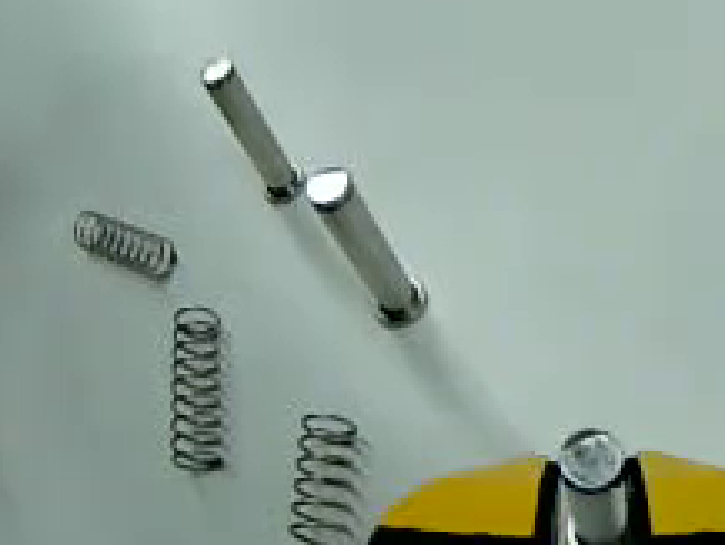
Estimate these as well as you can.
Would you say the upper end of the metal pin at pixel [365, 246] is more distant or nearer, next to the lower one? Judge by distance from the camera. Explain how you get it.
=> Ends: upper [318, 170]; lower [414, 320]
Axis, lower to upper (right, down, forward): (-0.36, -0.52, -0.78)
Result: Nearer.
